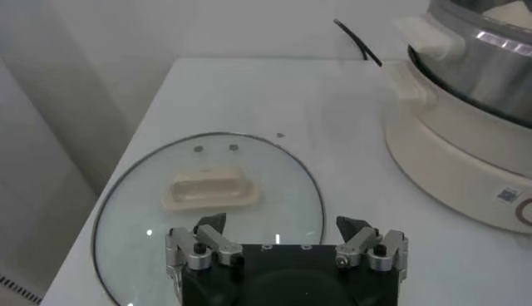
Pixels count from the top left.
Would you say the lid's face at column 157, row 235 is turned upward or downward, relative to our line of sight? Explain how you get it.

Normal (right, down, forward): x=0.02, y=-0.69, z=-0.72
Result: Upward.

